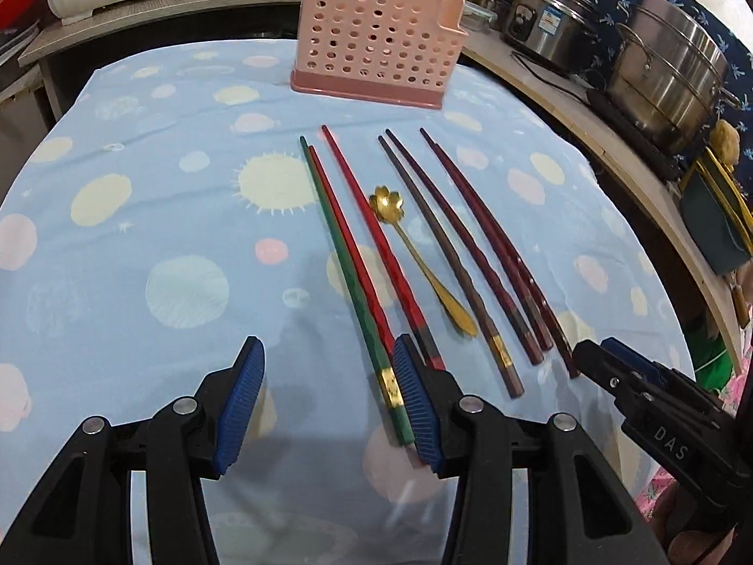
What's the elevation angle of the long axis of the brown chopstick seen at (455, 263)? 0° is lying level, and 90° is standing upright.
1 degree
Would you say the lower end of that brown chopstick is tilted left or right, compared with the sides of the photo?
right
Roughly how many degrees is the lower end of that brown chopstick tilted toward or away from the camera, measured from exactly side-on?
29 degrees toward the camera
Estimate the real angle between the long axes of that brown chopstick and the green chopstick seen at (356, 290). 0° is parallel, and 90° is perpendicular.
0 degrees
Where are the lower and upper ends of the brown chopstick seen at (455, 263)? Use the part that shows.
(518, 397) and (379, 136)
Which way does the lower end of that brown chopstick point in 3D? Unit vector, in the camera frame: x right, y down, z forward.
(0.33, 0.83, -0.45)
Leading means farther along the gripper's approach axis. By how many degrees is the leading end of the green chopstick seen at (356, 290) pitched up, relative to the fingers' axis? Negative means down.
39
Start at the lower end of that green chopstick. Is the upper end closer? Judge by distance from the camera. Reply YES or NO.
NO
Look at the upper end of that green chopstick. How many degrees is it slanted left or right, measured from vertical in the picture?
19 degrees left
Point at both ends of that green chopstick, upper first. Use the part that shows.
(300, 136) and (408, 444)
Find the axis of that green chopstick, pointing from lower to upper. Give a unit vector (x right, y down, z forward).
(-0.33, -0.83, 0.46)
